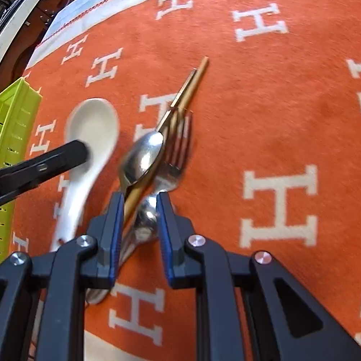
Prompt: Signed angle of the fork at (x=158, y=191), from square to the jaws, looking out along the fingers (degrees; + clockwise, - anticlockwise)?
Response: 28

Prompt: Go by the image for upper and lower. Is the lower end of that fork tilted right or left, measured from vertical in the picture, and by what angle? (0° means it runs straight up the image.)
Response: Left by 25 degrees.

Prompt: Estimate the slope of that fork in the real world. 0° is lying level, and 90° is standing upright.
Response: 5 degrees.

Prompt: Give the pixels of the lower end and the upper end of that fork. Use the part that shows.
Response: (x=120, y=268) and (x=192, y=112)

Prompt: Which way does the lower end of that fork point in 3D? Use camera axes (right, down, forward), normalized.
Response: (-0.39, 0.91, -0.14)

